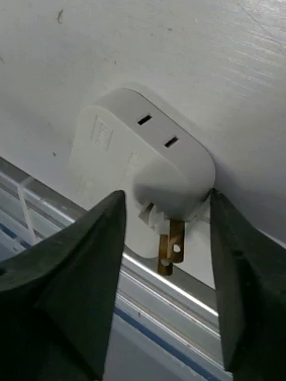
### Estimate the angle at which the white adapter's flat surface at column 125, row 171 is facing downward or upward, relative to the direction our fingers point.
Up by 15°.

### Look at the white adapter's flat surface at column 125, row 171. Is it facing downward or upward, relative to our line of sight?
Down.

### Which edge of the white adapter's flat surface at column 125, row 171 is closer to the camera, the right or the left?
Right.

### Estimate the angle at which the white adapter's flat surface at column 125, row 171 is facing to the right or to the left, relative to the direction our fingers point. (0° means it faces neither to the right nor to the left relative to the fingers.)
Left by 38°.

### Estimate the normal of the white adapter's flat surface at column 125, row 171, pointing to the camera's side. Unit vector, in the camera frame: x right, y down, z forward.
x=-0.66, y=0.52, z=-0.54

